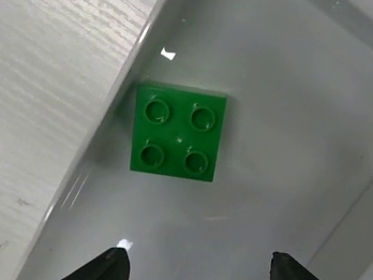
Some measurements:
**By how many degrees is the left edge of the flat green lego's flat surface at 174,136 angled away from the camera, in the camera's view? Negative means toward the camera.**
3

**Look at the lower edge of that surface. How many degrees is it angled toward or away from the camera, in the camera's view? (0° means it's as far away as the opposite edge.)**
Away from the camera by 11 degrees.

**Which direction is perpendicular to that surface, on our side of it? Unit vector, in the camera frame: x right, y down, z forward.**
[-0.03, 0.20, -0.98]

